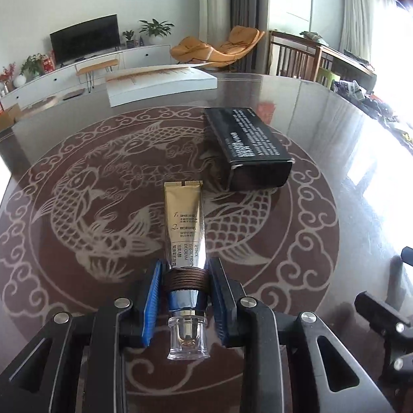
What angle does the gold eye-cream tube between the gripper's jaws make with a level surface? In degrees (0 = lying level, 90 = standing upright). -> 4°.
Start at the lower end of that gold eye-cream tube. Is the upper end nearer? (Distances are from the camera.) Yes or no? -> No.
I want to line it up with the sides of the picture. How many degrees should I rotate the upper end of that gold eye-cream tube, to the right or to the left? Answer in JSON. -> {"turn": "right", "degrees": 1}
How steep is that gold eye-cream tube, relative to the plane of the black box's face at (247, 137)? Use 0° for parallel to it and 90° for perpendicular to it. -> 3°.
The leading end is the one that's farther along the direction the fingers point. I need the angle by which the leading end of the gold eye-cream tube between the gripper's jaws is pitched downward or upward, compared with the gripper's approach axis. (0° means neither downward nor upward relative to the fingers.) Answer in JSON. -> {"direction": "up", "degrees": 41}
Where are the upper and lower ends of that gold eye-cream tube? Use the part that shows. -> (184, 181) and (188, 359)
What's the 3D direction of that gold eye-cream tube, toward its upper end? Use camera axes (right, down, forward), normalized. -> [-0.08, -0.81, 0.58]
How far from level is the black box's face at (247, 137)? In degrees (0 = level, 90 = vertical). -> 1°.
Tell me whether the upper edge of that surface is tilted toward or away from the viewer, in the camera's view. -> Away.
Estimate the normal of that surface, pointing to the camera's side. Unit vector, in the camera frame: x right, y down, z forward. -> [0.06, -0.62, -0.78]
